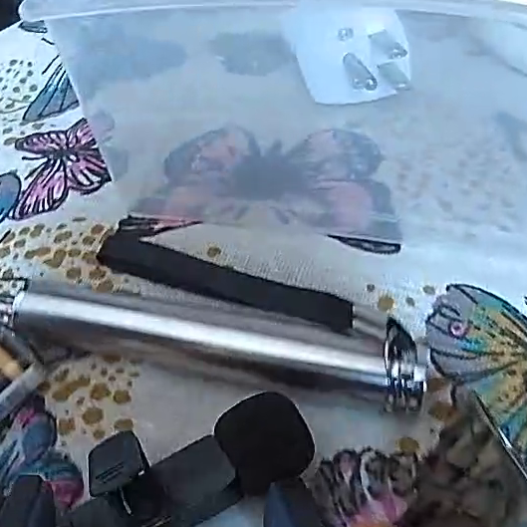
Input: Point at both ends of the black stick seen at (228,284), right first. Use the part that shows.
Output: (356,321) and (98,249)
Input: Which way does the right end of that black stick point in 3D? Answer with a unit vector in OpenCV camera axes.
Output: [0.88, 0.22, -0.42]
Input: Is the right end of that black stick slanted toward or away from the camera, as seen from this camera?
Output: Toward.
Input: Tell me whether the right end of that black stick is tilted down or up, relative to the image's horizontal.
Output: Down.
